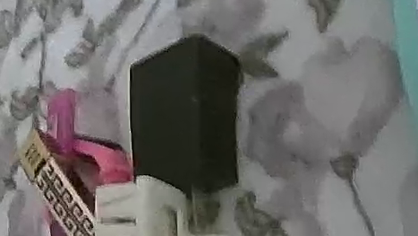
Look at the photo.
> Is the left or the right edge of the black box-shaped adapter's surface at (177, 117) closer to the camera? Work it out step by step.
Normal (right, down, forward): x=-0.61, y=-0.19, z=-0.77
Result: Right
